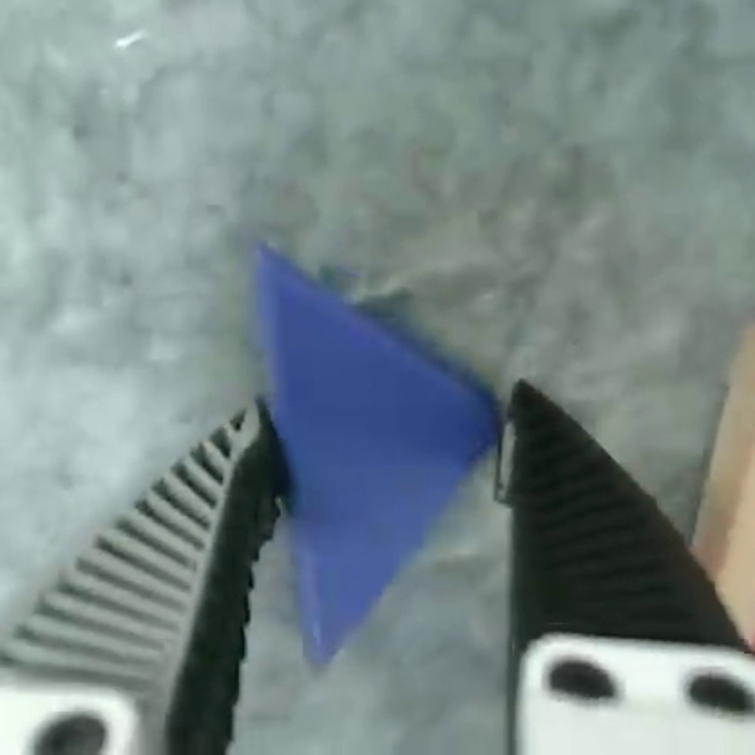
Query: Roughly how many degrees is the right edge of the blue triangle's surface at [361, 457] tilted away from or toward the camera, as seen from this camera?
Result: away by 6 degrees
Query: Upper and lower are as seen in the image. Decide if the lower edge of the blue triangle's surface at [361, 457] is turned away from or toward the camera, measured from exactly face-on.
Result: away
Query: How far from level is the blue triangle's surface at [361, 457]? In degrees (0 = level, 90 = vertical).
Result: 1 degree
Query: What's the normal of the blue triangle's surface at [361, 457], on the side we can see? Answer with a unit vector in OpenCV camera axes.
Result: [0.10, 0.42, -0.90]
